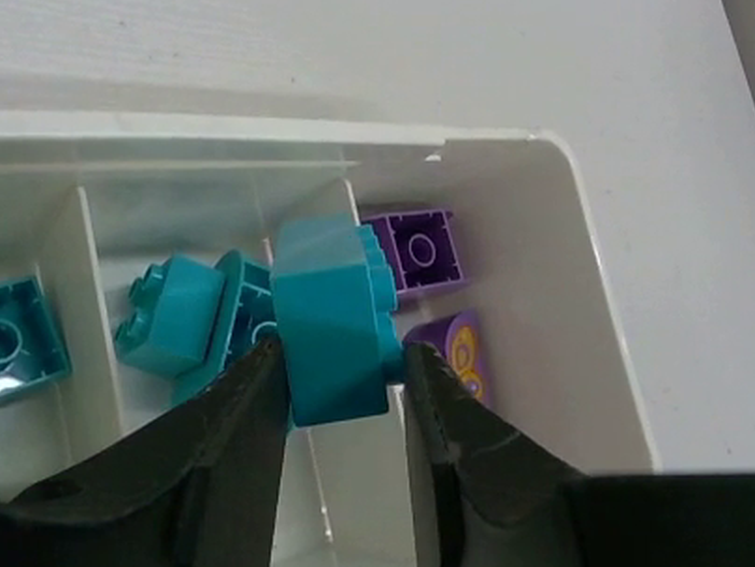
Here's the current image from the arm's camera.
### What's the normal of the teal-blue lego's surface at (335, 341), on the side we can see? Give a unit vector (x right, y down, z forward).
(-0.06, 0.12, -0.99)

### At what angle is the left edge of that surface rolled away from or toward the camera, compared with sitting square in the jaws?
3° away from the camera

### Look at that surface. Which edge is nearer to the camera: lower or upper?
the upper edge

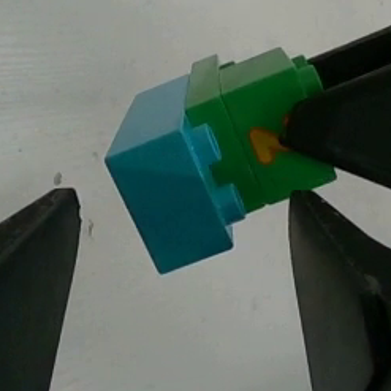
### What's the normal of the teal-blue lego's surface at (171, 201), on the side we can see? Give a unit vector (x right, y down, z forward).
(-0.04, 0.36, -0.93)

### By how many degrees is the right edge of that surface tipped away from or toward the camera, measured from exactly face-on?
4° toward the camera

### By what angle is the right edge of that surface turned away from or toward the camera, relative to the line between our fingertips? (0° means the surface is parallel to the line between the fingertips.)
0°

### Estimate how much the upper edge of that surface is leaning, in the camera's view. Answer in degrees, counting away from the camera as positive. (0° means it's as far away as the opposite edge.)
-22

